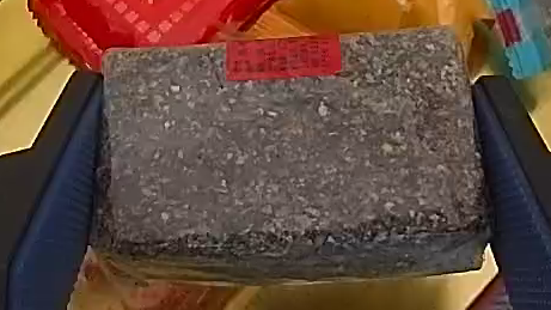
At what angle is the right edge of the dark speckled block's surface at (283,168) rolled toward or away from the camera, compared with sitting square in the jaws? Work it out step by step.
Normal (right, down, forward): (-0.06, -0.34, -0.94)
Line between the fingertips: (1.00, 0.00, -0.01)
Result: 3 degrees toward
